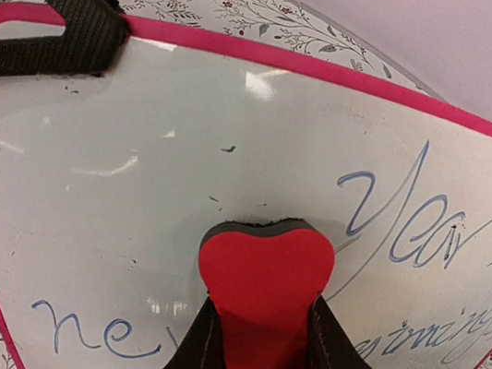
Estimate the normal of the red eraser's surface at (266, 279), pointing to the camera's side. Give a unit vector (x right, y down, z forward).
x=0.04, y=0.05, z=-1.00

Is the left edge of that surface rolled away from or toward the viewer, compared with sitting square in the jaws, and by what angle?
toward by 5°

